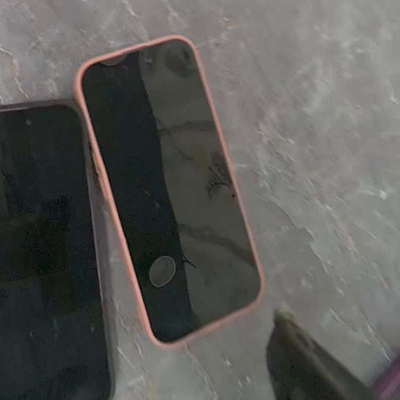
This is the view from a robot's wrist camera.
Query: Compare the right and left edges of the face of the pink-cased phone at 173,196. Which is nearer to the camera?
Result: left
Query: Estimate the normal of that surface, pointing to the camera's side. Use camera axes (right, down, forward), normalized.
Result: (0.50, 0.09, -0.86)
